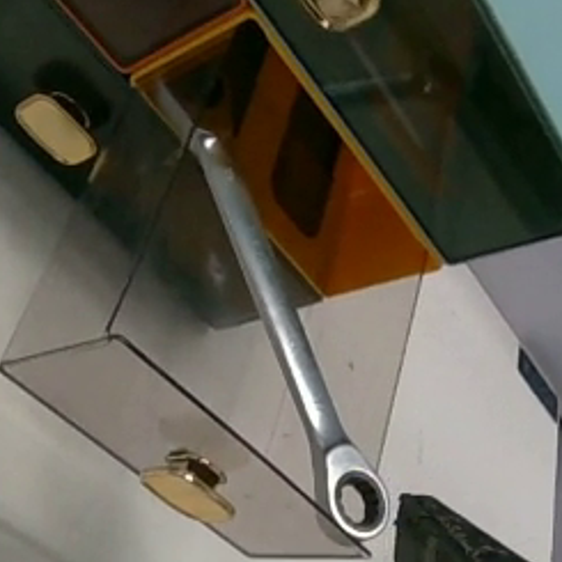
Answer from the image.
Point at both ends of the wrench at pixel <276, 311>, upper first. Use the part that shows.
<179, 76> and <369, 539>

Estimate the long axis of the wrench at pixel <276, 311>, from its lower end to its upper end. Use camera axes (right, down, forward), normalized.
(-0.38, -0.89, 0.25)

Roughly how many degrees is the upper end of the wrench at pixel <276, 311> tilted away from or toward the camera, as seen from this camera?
away from the camera by 14°

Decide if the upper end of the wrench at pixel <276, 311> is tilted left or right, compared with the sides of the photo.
left

